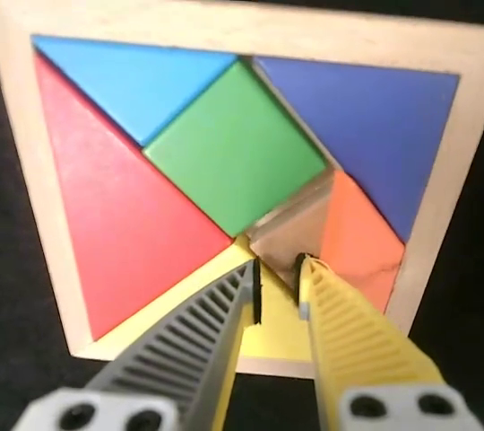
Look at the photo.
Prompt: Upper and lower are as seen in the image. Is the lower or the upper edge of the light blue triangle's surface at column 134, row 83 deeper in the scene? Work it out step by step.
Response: Normal (right, down, forward): (-0.13, 0.48, -0.87)
Result: The lower edge.

